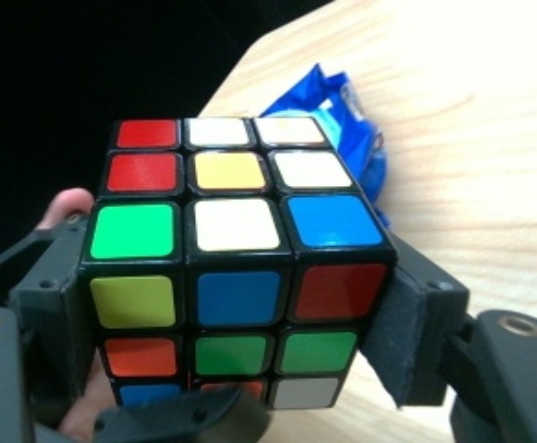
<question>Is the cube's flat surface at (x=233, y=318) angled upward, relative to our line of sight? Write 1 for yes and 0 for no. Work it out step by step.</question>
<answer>Normal (right, down, forward): [0.23, 0.56, -0.80]
Result: 0</answer>
